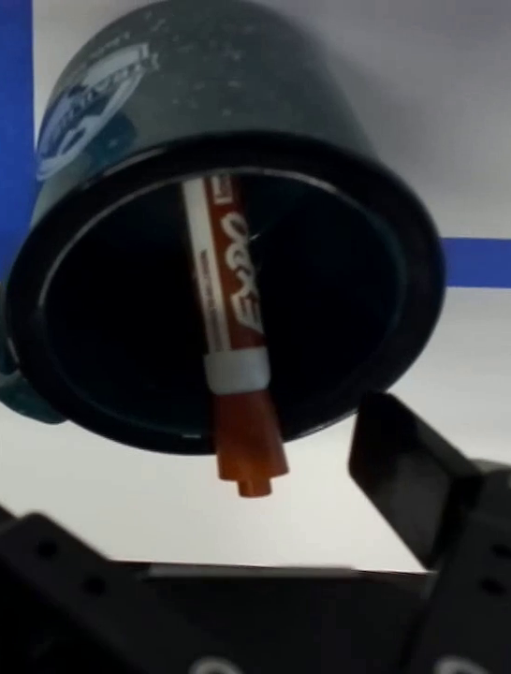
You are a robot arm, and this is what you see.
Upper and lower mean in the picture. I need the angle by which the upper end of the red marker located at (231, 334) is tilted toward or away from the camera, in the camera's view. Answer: away by 1°
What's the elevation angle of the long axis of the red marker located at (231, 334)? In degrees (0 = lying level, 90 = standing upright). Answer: 46°
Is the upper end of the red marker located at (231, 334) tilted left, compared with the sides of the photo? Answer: yes
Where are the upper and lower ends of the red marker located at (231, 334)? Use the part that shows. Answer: (209, 175) and (254, 496)
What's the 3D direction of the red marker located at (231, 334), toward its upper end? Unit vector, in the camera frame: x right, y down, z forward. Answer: x=-0.14, y=-0.99, z=0.00
